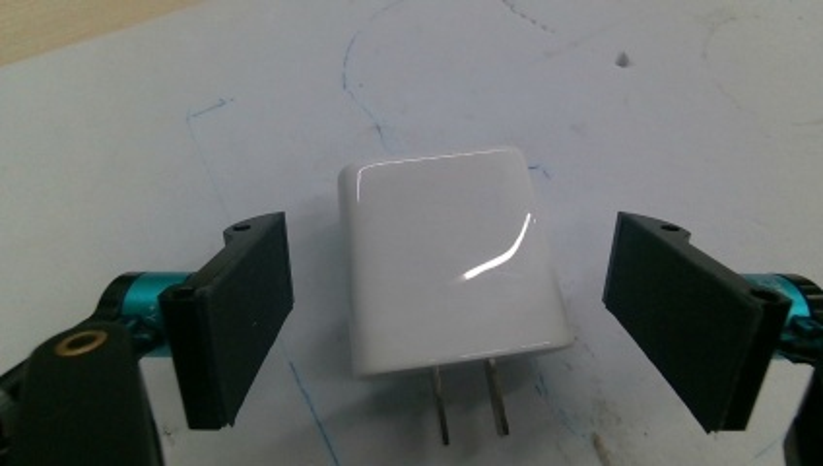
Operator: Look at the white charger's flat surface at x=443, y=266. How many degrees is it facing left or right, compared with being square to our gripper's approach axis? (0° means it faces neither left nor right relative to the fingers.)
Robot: 0°
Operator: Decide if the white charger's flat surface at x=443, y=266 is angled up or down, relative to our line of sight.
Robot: up
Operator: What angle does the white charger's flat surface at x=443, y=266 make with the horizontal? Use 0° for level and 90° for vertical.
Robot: 1°
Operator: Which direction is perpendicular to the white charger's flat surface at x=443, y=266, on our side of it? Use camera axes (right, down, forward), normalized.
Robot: x=0.01, y=-0.37, z=-0.93
